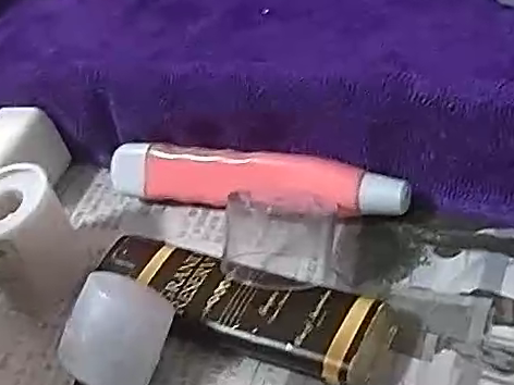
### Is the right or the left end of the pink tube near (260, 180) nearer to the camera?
right

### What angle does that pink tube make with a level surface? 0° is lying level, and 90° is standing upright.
1°

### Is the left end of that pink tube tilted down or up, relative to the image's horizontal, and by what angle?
up by 5°

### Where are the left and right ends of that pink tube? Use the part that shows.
(110, 169) and (410, 196)

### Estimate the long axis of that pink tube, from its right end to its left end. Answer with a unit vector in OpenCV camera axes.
x=-0.91, y=-0.09, z=0.41

